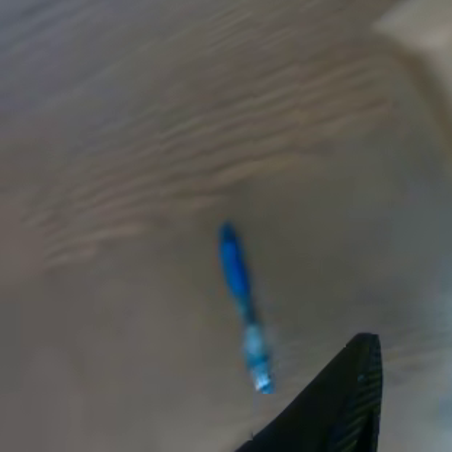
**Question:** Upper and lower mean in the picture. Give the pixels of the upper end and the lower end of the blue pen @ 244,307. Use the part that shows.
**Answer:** 223,223 and 267,393

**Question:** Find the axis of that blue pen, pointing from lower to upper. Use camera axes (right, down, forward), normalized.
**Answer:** [-0.24, -0.97, -0.05]

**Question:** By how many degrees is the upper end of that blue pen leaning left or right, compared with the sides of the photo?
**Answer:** Left by 14°

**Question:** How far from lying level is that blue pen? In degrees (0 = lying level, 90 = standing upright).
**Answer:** 3°

